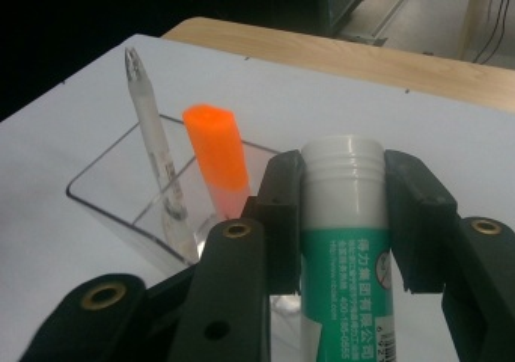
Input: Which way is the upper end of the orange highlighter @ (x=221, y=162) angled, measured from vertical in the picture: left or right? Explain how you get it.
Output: Ends: upper (x=208, y=103); lower (x=233, y=218)
Result: left
